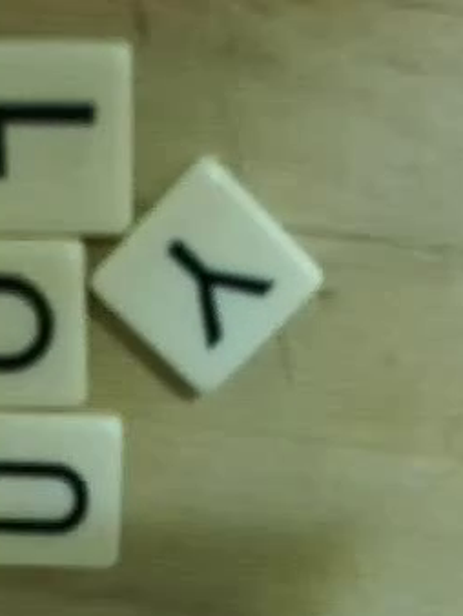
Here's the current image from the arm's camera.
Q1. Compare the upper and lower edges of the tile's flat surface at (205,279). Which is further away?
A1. Lower.

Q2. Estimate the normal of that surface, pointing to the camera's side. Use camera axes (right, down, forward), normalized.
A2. [0.05, 0.18, -0.98]

